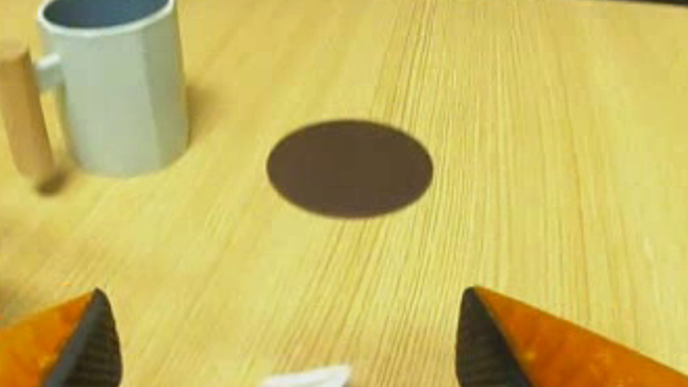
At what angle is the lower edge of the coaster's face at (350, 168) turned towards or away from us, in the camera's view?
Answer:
48 degrees towards us
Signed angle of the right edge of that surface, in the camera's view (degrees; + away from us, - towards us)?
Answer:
4
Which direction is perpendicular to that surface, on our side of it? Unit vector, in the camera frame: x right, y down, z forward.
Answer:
(0.04, -0.72, -0.69)
